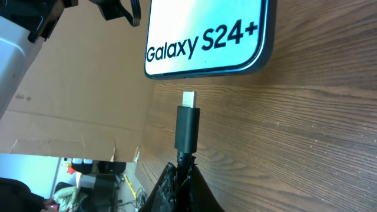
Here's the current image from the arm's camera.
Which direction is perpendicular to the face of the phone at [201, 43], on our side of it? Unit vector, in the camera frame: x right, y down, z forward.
[-0.71, -0.08, -0.70]
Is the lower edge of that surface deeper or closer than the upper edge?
closer
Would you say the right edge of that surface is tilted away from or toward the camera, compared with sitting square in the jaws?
toward
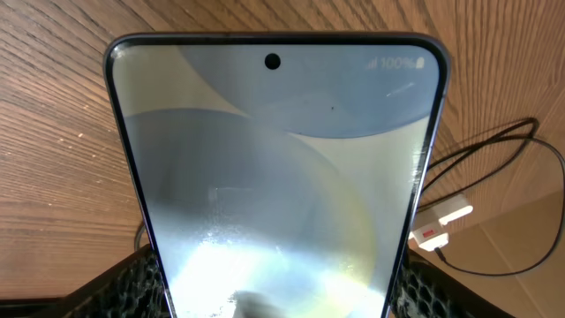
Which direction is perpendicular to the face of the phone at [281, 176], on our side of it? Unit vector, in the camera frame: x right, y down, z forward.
[-0.06, 0.43, -0.90]
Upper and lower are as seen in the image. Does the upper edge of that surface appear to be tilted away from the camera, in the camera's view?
no
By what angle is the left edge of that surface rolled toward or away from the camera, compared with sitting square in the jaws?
3 deg away
